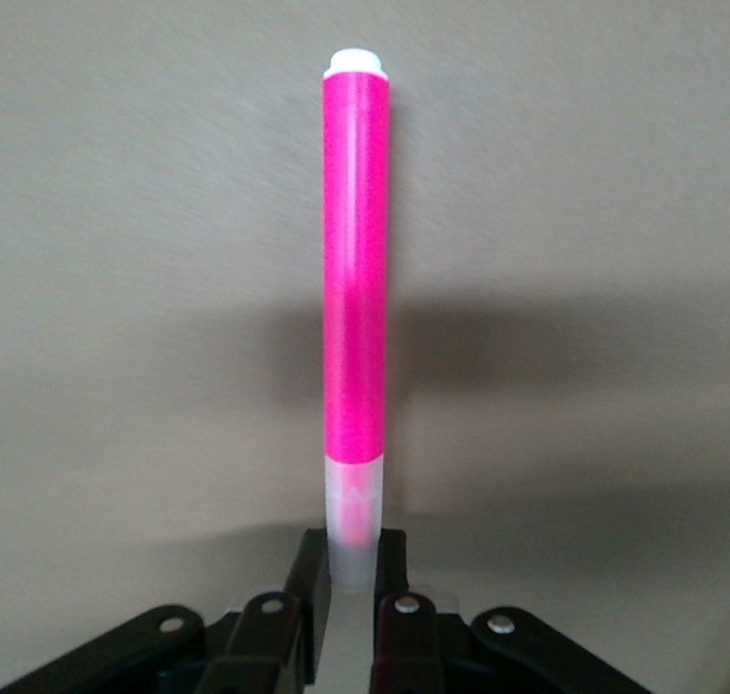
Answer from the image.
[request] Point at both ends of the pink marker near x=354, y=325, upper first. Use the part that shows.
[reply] x=358, y=49 and x=350, y=589
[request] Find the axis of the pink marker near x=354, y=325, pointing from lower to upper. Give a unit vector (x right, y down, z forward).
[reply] [0.02, -0.96, -0.28]
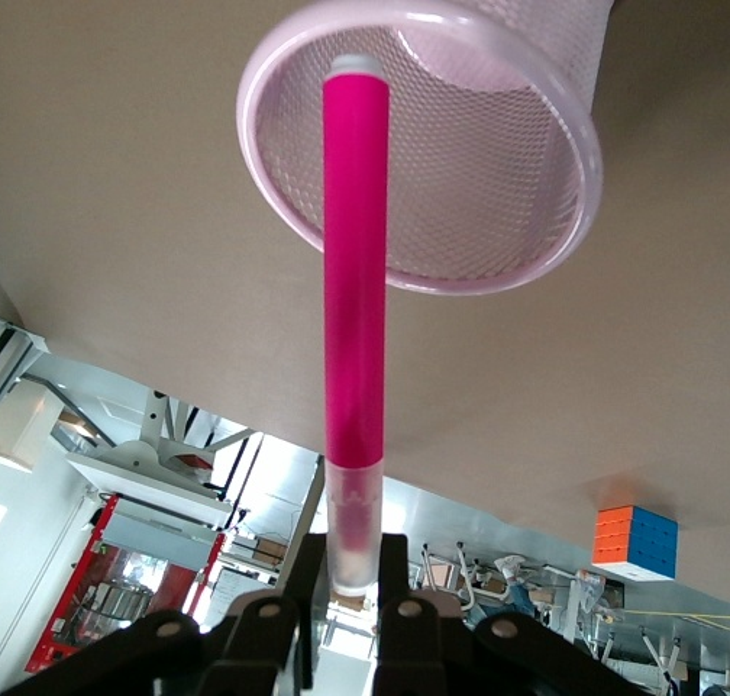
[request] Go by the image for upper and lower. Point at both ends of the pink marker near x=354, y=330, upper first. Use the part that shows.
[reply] x=355, y=55 and x=353, y=595
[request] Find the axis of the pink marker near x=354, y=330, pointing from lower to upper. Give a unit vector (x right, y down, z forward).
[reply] [0.01, -0.92, -0.40]
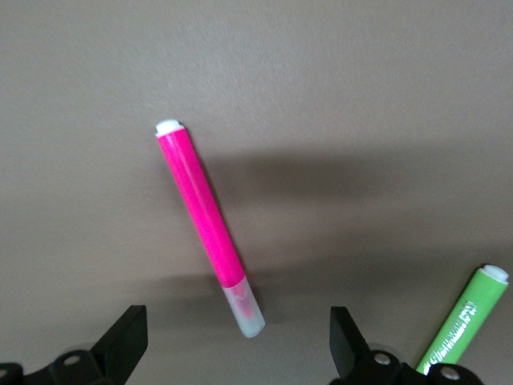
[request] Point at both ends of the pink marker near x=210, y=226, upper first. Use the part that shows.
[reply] x=166, y=120 and x=255, y=335
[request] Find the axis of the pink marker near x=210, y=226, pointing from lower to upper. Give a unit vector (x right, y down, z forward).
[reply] [-0.33, -0.91, -0.24]
